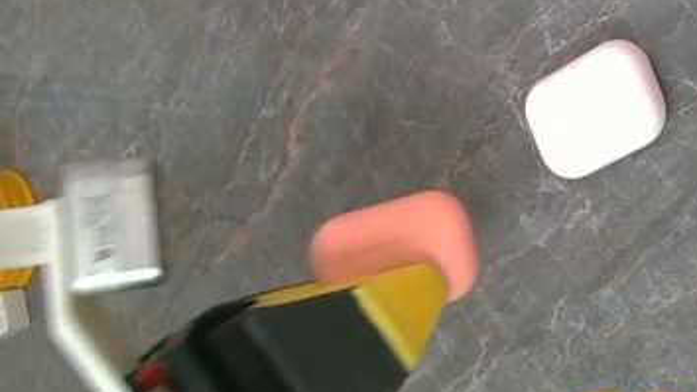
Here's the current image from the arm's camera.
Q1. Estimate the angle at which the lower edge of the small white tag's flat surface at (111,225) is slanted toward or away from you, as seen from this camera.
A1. toward me by 3 deg

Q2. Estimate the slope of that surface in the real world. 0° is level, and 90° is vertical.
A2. 56 deg

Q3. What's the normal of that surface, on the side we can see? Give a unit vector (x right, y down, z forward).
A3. (0.10, -0.09, -0.99)

